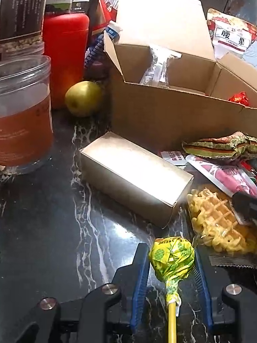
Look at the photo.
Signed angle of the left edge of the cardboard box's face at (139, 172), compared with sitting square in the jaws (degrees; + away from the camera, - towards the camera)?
-14

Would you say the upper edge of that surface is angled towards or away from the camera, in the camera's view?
away

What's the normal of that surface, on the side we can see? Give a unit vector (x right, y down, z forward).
[0.10, -0.68, -0.72]

